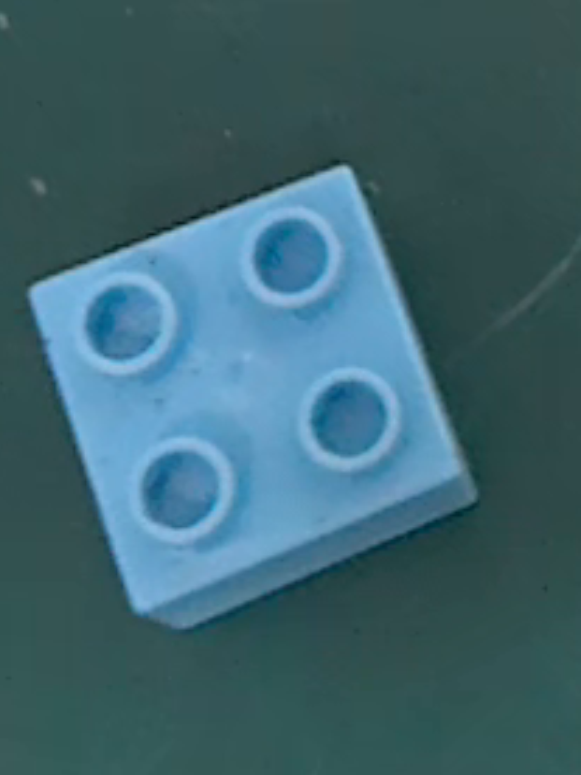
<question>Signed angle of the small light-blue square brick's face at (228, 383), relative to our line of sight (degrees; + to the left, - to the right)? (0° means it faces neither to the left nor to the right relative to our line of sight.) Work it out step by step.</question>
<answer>Normal (right, down, forward): [-0.21, -0.25, -0.94]
Result: 14</answer>
